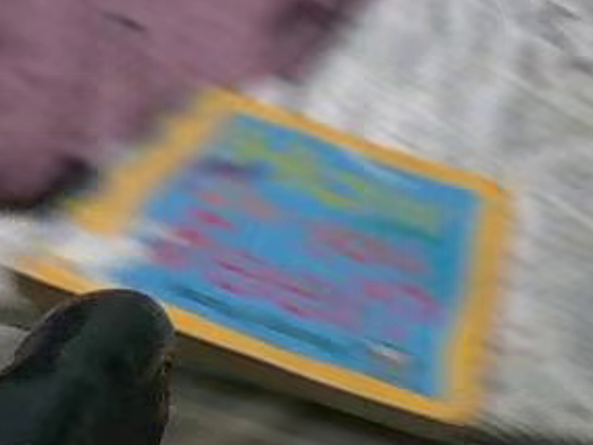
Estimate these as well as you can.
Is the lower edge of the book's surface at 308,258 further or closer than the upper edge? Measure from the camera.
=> Closer.
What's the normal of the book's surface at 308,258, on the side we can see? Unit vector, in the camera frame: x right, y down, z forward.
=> (0.20, -0.83, -0.52)
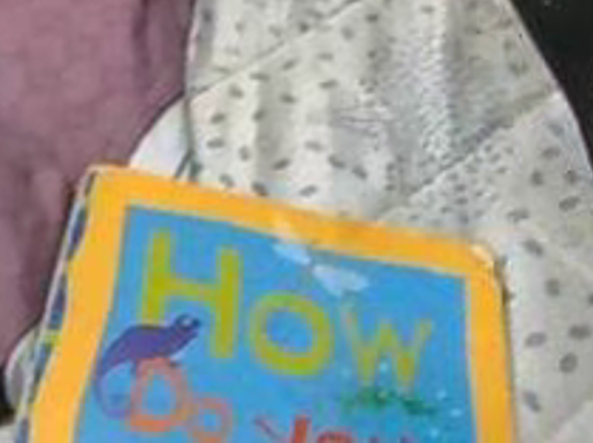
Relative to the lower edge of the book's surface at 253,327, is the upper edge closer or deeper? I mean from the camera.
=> Deeper.
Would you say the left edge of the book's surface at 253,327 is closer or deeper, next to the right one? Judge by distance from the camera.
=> Closer.
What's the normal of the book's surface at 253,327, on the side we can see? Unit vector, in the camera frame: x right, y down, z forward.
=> (0.15, -0.60, -0.79)
